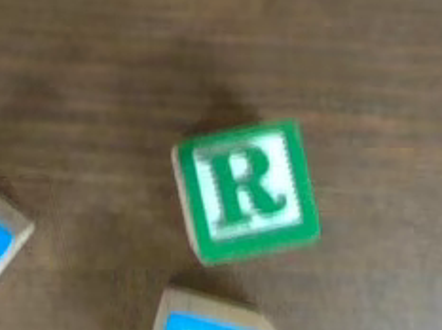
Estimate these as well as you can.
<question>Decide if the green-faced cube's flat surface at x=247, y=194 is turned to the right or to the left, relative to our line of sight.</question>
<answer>To the right</answer>
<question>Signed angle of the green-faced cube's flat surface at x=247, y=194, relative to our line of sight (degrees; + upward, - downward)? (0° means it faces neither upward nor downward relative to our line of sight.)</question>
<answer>-4</answer>
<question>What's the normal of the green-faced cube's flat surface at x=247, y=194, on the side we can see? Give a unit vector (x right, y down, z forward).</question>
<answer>(0.11, 0.01, -0.99)</answer>
